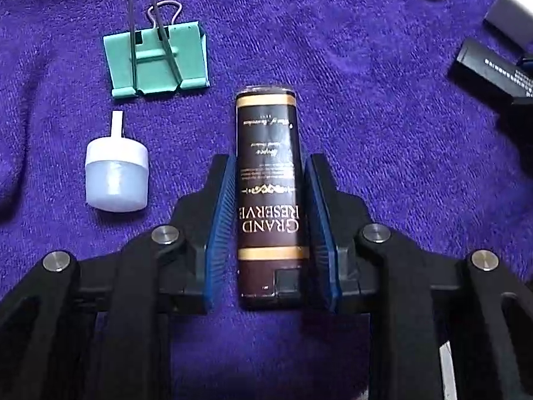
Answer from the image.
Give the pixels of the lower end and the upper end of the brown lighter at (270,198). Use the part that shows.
(270,309) and (269,86)
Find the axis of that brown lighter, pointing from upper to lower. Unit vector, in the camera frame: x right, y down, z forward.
x=0.00, y=0.98, z=-0.20
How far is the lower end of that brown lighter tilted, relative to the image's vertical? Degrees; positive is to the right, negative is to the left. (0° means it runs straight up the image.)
0
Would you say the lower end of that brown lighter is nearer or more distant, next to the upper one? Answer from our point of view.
Nearer
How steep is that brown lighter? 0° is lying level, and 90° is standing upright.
2°
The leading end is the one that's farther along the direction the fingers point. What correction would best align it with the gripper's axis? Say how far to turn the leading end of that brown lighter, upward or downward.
Turn it down by 44°
